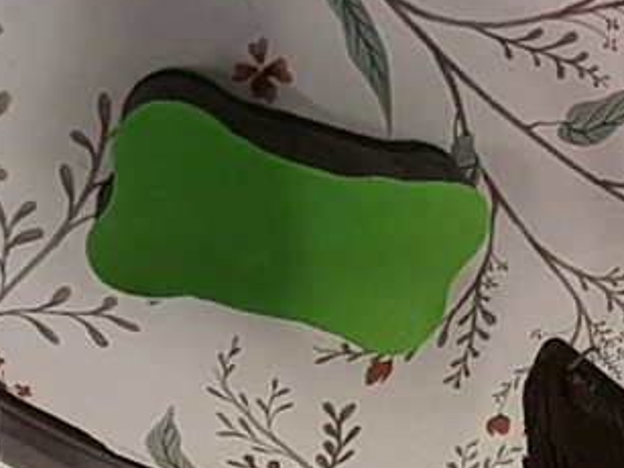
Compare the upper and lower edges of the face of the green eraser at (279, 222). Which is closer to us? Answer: Upper.
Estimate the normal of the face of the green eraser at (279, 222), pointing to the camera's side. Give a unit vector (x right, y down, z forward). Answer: (0.14, 0.49, -0.86)
